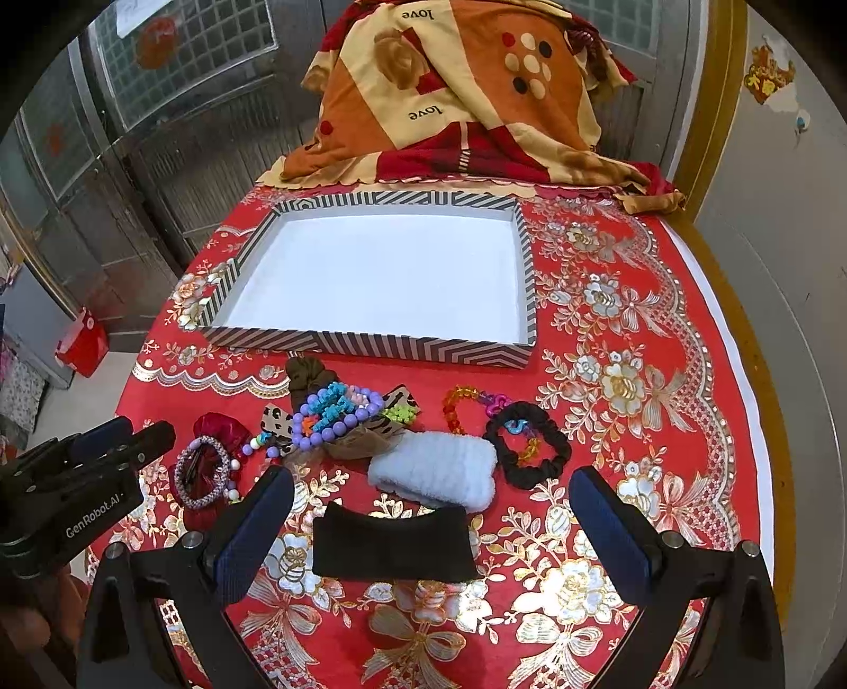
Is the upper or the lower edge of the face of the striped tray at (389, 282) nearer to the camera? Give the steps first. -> Normal (right, down, forward): [-0.06, -0.56, -0.83]
Result: Lower.
